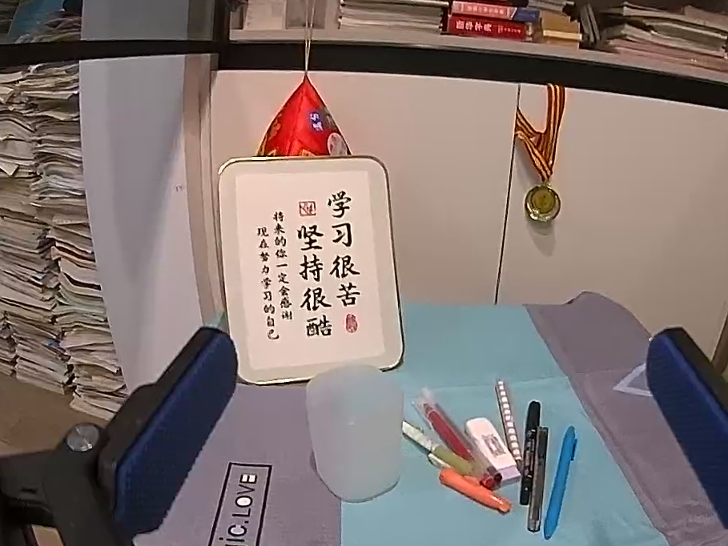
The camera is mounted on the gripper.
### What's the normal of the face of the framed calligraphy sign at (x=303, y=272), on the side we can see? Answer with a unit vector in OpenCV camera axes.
[0.23, -0.01, -0.97]

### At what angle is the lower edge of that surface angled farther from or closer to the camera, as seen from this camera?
0 degrees.

